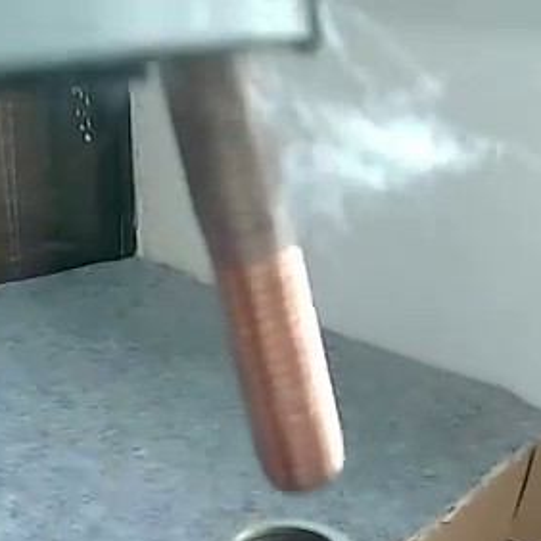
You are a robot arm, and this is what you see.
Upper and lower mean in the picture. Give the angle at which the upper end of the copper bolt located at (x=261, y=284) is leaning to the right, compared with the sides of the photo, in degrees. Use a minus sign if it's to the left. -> -15
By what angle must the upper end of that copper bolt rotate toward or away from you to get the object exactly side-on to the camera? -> turn it 15 deg away from me
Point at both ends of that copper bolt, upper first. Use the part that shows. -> (x=200, y=54) and (x=315, y=488)
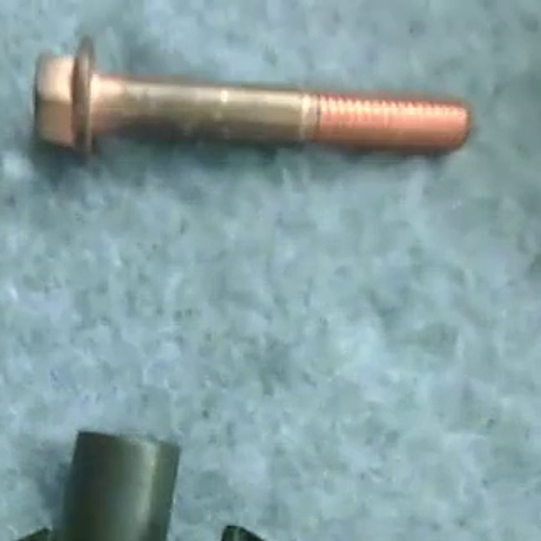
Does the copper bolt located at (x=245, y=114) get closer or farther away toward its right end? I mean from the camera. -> farther away
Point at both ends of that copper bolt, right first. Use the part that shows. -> (x=469, y=128) and (x=35, y=100)
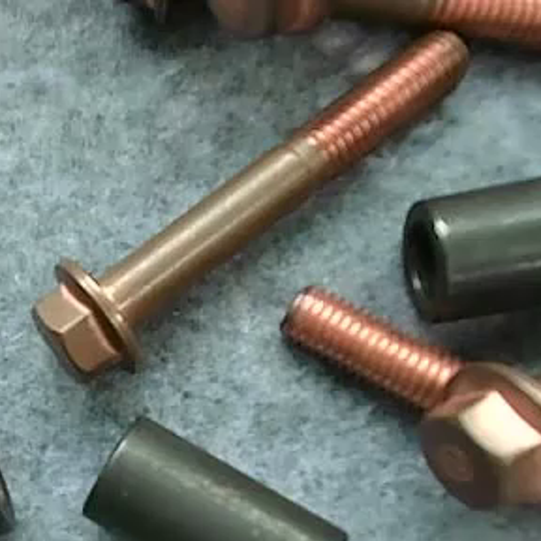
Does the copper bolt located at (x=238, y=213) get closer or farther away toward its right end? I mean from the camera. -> farther away
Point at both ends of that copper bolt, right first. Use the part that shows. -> (x=464, y=44) and (x=54, y=351)
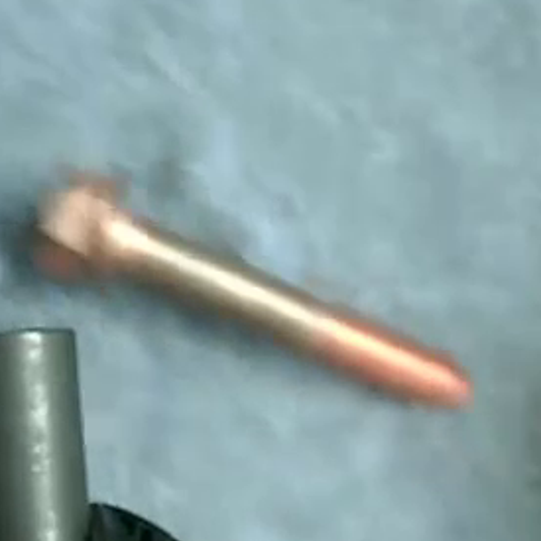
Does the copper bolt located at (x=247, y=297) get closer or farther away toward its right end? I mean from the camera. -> farther away
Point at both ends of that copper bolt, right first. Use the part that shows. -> (x=471, y=392) and (x=41, y=210)
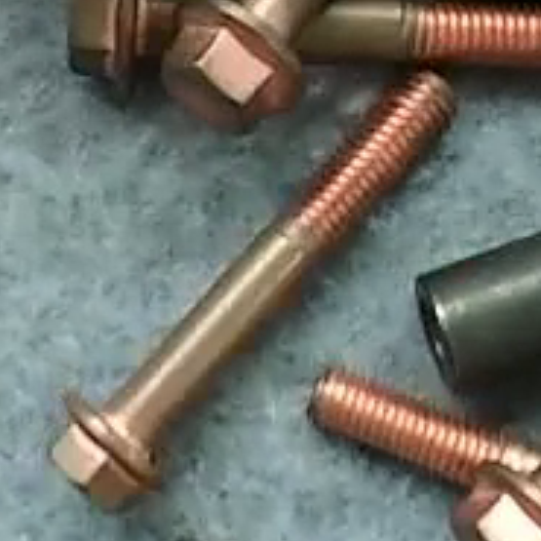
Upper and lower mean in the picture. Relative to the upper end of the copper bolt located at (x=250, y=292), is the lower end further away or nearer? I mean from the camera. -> nearer
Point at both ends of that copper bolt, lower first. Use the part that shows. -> (x=76, y=485) and (x=442, y=79)
